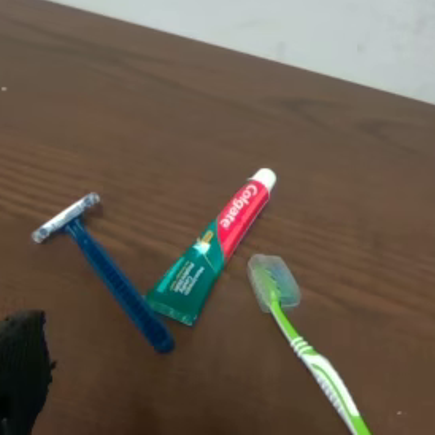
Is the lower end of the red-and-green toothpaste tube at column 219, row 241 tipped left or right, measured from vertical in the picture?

left

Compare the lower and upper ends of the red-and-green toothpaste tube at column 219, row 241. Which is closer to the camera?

lower

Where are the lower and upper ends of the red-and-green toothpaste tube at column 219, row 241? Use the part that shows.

column 163, row 317 and column 270, row 170

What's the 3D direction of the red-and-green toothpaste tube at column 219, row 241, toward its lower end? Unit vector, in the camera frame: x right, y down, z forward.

[-0.48, 0.62, -0.62]

